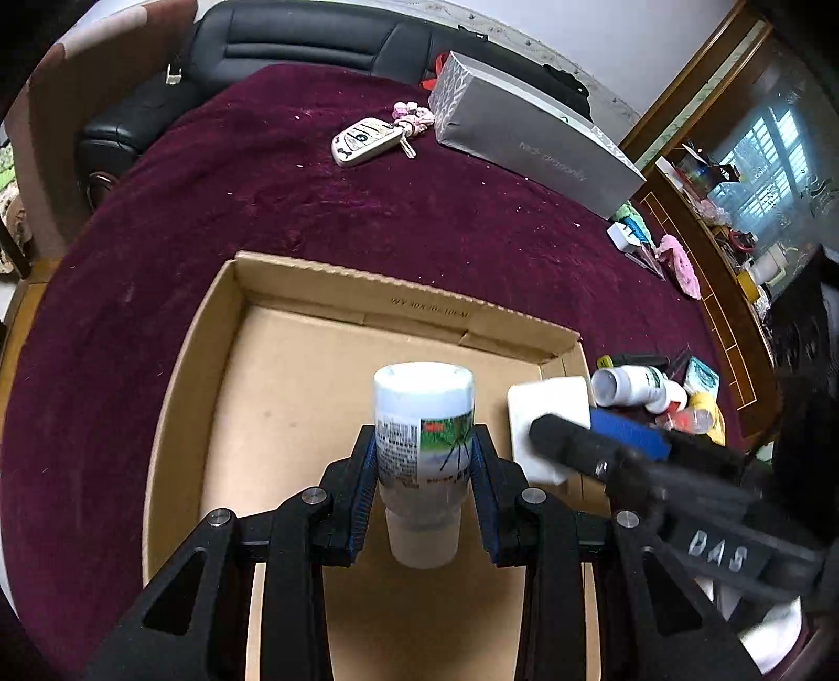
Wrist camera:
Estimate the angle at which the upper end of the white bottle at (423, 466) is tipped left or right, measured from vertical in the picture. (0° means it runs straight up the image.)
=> 0 deg
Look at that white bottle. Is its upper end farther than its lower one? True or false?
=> false
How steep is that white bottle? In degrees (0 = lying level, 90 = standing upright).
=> 35 deg
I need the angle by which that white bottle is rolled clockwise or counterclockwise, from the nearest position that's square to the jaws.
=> counterclockwise by 1 deg
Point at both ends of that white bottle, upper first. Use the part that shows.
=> (422, 362) and (423, 568)
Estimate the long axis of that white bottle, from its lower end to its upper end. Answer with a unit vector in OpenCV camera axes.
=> x=-0.01, y=-0.99, z=-0.15
